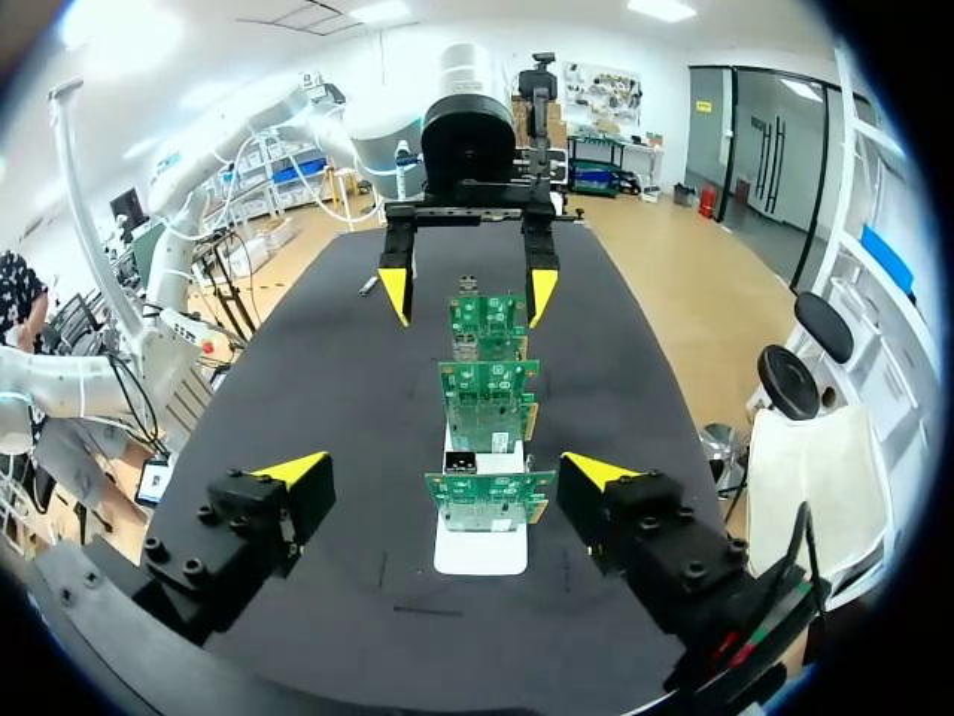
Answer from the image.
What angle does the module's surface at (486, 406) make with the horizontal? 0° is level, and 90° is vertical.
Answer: 89°
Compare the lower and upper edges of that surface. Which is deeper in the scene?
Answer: The lower edge
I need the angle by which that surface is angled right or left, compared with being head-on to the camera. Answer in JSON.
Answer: {"direction": "right", "degrees": 2}
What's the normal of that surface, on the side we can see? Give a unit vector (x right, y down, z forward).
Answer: [0.00, 0.69, -0.72]
